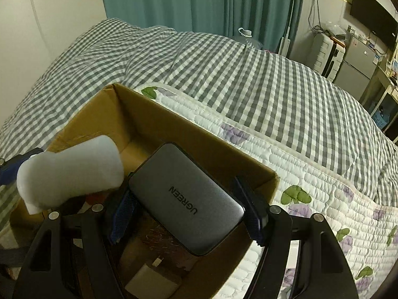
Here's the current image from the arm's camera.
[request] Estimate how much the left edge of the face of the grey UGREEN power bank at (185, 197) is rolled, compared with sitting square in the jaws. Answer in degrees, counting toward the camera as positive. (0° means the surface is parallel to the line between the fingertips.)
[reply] -6
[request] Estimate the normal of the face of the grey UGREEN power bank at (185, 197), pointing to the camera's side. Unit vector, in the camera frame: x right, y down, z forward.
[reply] (-0.02, -0.21, -0.98)
